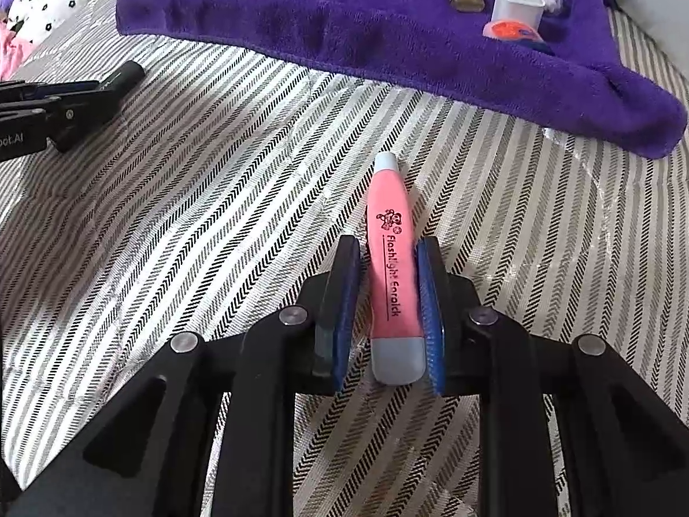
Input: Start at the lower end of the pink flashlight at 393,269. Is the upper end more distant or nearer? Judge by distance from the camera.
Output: more distant
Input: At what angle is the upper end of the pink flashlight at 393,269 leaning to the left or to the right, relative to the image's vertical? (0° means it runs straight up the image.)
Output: 3 degrees left
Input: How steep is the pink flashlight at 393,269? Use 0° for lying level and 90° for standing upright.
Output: 2 degrees
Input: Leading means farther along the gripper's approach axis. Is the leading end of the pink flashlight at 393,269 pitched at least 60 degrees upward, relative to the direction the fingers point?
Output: no
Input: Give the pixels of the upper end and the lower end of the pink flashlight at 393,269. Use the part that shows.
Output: 387,152 and 398,385
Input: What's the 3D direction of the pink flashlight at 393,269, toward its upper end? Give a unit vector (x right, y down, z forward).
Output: [0.02, -0.94, 0.33]
